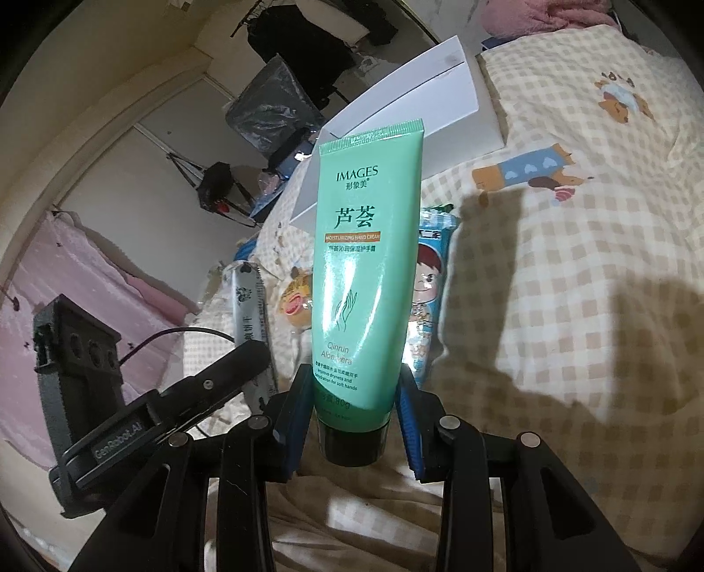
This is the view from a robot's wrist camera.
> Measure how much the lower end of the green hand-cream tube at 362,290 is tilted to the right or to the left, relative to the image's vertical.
left by 3 deg
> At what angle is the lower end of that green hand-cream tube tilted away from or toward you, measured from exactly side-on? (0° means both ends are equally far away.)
away by 5 deg
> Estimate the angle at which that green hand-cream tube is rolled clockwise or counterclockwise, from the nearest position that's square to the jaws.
CW by 3 deg
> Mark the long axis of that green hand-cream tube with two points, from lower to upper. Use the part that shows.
351,467 and 372,114
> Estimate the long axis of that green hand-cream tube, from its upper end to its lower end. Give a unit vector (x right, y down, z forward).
x=-0.06, y=1.00, z=0.05
